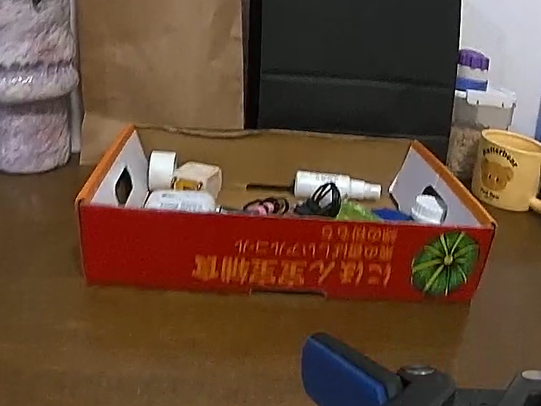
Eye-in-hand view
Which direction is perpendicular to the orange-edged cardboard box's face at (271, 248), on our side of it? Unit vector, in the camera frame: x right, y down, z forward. x=0.06, y=0.44, z=-0.90
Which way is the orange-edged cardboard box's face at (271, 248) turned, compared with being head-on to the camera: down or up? Down
